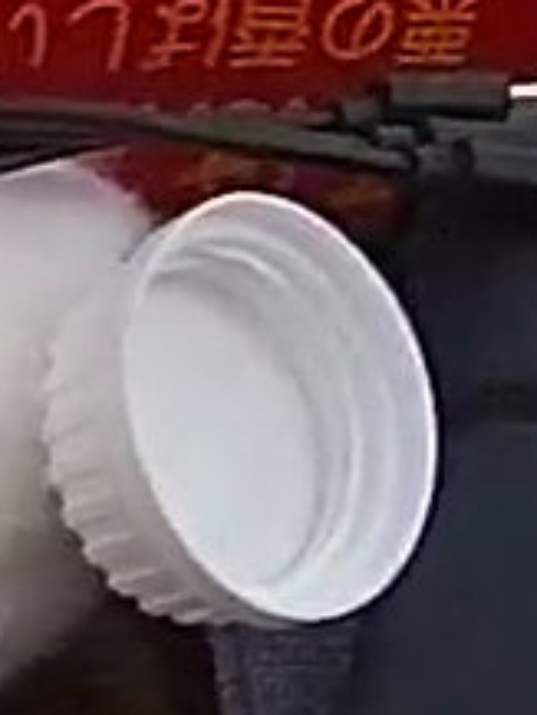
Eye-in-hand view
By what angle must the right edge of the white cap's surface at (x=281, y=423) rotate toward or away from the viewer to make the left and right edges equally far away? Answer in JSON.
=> {"turn": "toward", "degrees": 39}
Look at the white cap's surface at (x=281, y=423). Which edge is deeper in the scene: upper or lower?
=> upper
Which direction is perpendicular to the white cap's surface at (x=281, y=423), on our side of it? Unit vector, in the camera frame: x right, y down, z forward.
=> [0.60, -0.30, -0.74]
